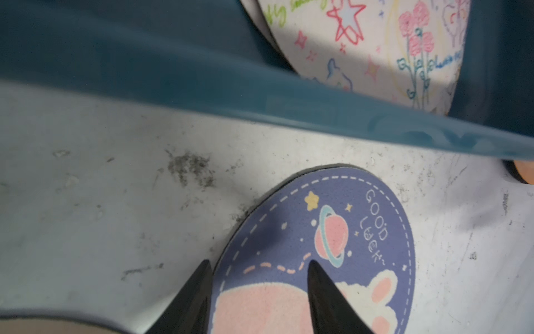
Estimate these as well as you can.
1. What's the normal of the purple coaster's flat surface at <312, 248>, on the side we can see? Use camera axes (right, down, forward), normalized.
x=0.37, y=0.07, z=-0.93
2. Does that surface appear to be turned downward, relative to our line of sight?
yes
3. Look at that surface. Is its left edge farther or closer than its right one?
closer
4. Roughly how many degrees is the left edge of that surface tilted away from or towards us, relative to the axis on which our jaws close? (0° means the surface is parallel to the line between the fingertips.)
towards us by 21°
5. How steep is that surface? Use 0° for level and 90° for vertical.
1°
